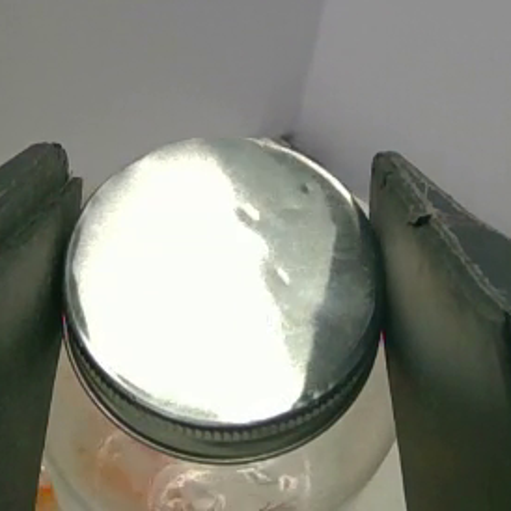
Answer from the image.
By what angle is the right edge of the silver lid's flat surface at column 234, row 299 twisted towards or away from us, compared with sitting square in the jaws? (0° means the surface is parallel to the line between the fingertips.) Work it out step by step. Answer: Normal (right, down, forward): x=0.07, y=-0.50, z=-0.87
Line between the fingertips: x=1.00, y=0.01, z=0.00
Result: away from us by 4 degrees
